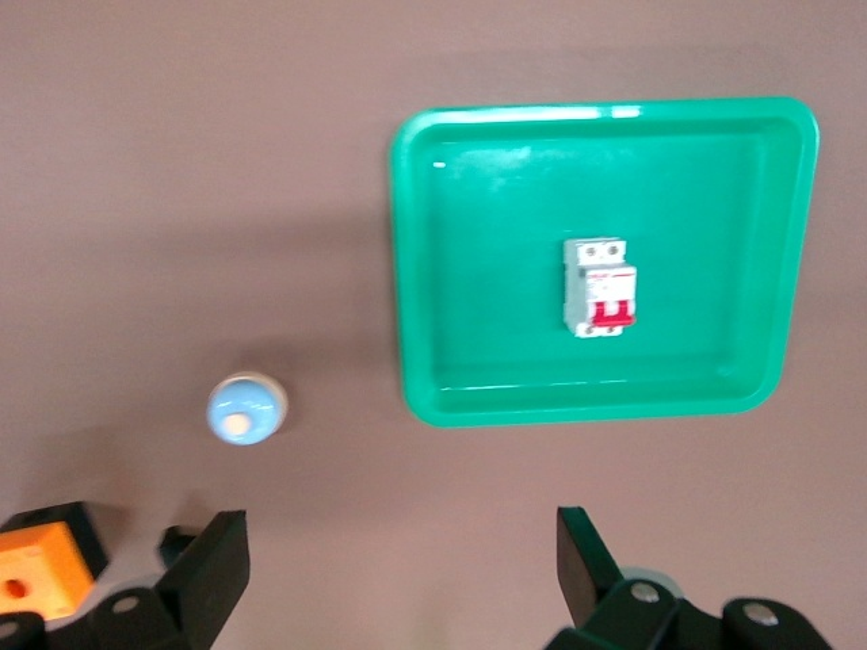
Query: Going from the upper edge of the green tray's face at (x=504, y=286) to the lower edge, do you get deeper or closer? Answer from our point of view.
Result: deeper
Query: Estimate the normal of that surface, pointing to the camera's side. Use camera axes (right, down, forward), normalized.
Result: [0.02, 0.30, -0.96]
